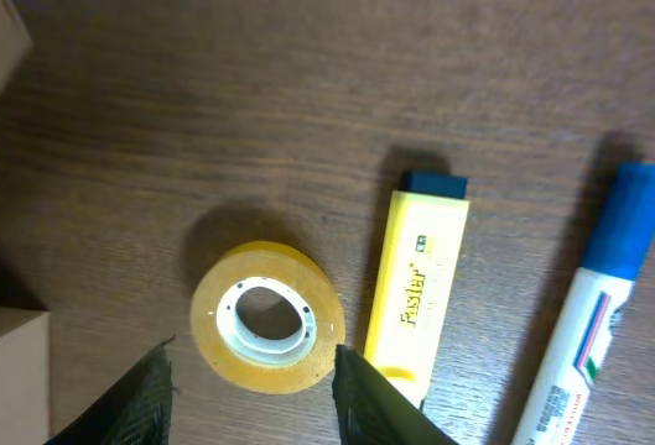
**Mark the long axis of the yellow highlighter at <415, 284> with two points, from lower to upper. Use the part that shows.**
<392, 398> and <435, 173>

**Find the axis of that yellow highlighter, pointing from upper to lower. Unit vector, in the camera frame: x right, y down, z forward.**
[-0.15, 0.98, 0.13]

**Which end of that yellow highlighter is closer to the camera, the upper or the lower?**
Upper

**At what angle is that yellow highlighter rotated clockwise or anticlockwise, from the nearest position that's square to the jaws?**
7 degrees clockwise

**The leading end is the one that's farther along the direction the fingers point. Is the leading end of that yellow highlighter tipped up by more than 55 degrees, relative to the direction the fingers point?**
Yes

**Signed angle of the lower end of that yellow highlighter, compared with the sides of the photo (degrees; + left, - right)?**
11

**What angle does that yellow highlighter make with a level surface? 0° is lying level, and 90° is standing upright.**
1 degree

